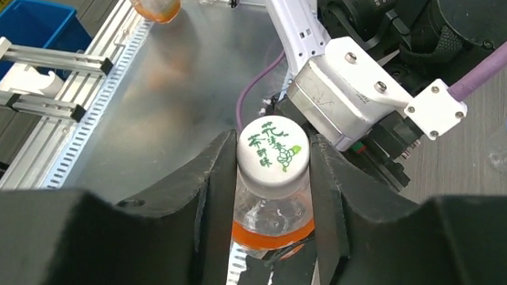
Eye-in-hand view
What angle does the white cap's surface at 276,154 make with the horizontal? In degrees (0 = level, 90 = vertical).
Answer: 8°
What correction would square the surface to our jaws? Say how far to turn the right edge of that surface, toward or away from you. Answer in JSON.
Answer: {"turn": "toward", "degrees": 1}
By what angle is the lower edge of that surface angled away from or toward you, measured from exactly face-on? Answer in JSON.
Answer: {"direction": "toward", "degrees": 22}
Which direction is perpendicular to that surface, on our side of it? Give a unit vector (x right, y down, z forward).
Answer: (-0.05, -0.40, -0.92)
